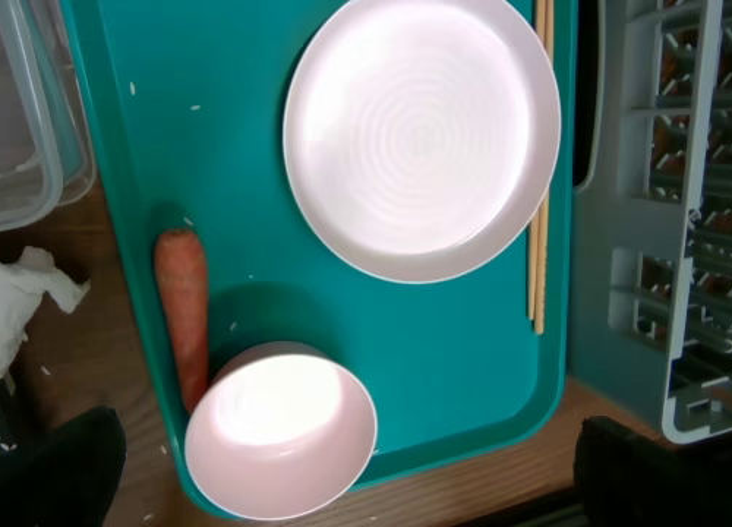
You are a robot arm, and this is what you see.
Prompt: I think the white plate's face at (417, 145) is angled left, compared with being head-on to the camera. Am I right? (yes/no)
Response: no

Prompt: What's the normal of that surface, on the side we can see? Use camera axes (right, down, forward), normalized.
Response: x=0.26, y=0.27, z=-0.93

